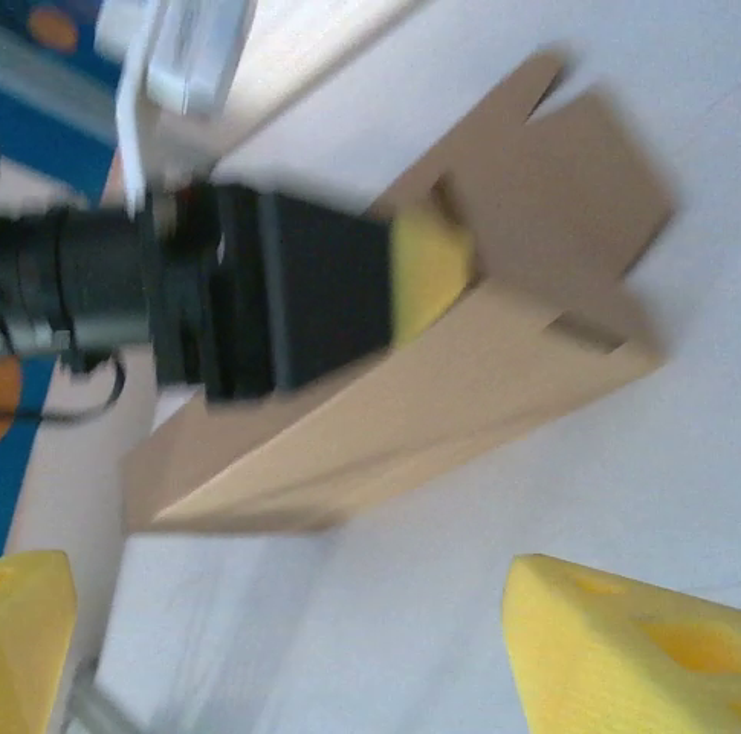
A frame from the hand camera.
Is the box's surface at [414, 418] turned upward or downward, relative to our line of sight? down
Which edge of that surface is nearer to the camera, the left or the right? left
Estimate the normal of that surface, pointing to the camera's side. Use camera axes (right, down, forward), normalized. [0.27, 0.85, -0.46]
